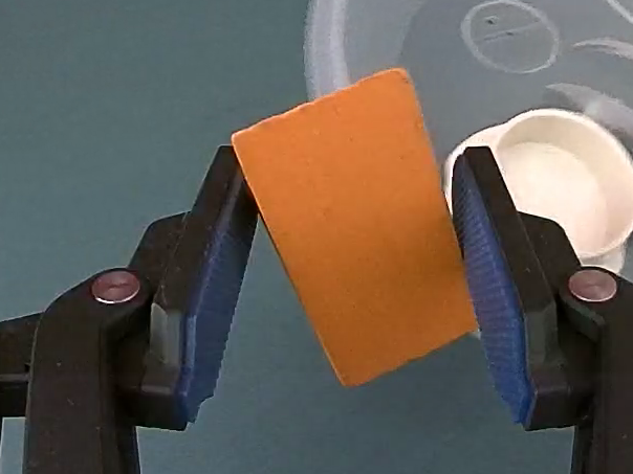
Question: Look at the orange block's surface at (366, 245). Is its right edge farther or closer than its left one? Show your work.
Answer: Normal (right, down, forward): (0.18, 0.43, -0.88)
Result: farther

